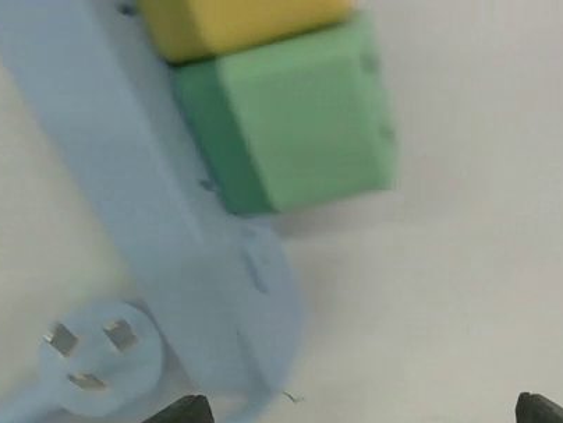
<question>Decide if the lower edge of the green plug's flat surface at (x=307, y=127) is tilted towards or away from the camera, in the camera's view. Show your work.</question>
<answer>Normal (right, down, forward): (-0.14, 0.50, -0.85)
Result: Away</answer>
